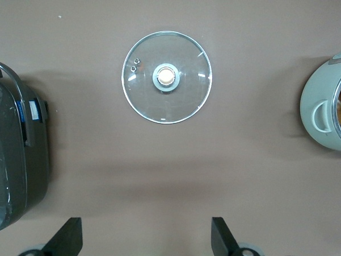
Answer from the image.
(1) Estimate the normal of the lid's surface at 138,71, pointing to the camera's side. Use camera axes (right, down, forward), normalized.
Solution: [0.03, 0.10, -0.99]
